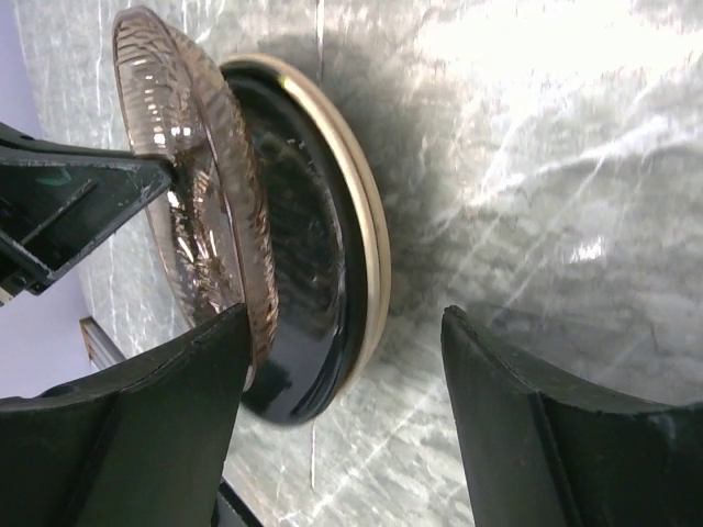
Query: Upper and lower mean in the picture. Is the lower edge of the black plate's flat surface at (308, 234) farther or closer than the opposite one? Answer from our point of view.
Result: farther
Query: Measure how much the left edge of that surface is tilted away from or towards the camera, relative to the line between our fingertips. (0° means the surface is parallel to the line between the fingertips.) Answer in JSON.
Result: {"direction": "away", "degrees": 46}
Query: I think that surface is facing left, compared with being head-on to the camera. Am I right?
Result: yes
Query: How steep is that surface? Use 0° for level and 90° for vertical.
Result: 3°
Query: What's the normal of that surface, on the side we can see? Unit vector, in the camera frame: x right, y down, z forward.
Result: (-0.74, 0.24, -0.63)
